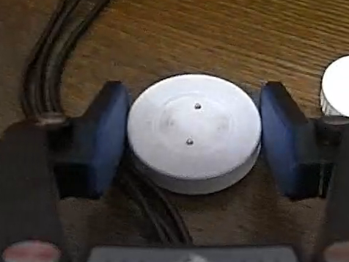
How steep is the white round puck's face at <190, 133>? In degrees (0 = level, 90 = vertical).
5°
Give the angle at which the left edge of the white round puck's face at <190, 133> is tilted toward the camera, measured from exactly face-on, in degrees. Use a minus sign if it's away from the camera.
-1
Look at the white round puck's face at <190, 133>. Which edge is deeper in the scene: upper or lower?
upper
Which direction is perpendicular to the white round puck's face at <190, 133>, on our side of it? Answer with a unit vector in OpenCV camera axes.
(-0.03, -0.54, -0.84)
